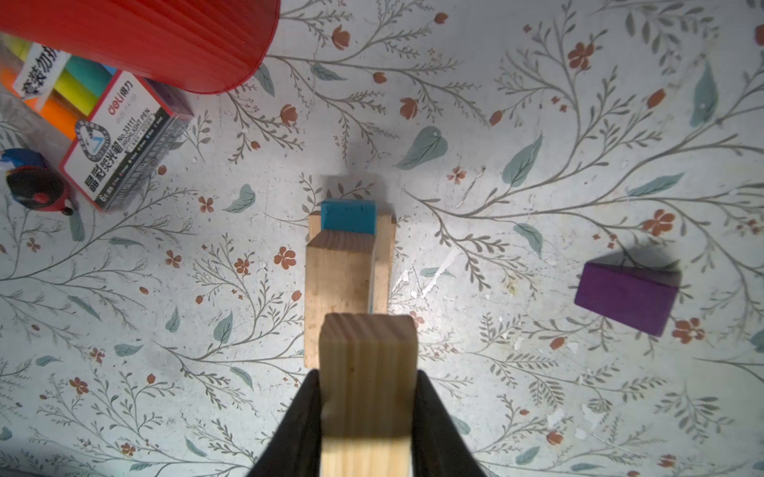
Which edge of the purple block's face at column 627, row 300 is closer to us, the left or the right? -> Right.
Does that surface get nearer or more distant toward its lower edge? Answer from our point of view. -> More distant.
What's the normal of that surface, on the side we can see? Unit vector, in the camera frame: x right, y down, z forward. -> (-0.76, 0.09, -0.64)
